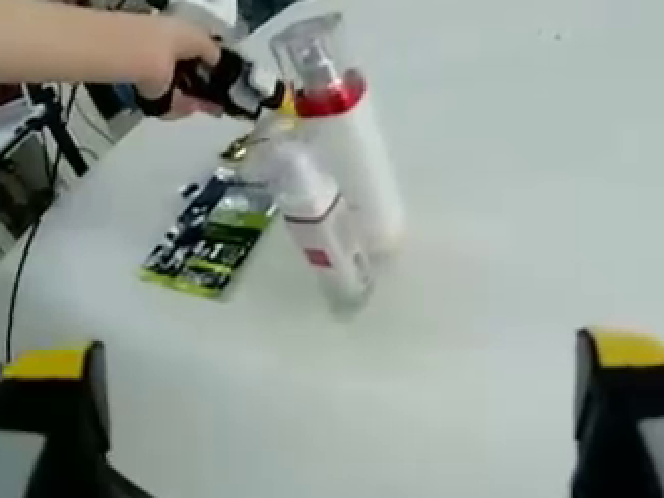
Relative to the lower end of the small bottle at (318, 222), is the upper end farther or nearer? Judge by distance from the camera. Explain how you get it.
Ends: upper (275, 140); lower (363, 303)
Axis, lower to upper (right, down, forward): [-0.39, -0.72, -0.58]
Result: Nearer
